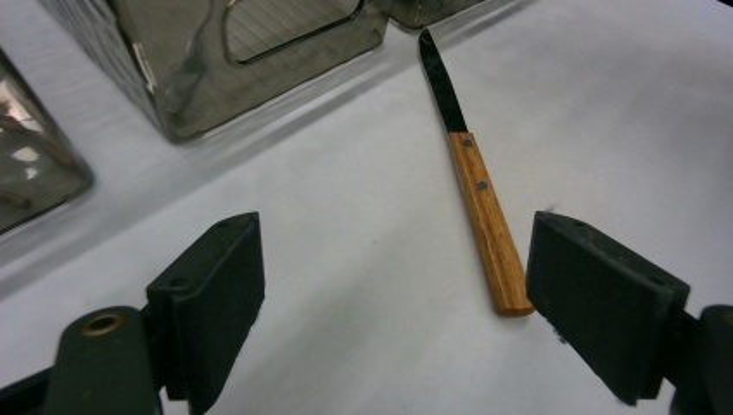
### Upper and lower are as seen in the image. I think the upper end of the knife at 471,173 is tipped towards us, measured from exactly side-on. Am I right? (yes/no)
no

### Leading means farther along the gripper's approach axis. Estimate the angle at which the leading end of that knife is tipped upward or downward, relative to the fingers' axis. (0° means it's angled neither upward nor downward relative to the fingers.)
upward by 38 degrees

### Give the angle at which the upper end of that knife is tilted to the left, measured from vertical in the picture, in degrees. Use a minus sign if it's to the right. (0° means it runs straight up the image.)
19

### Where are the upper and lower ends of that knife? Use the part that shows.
423,30 and 519,315

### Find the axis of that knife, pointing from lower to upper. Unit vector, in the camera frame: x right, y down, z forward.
[-0.10, -0.82, 0.57]

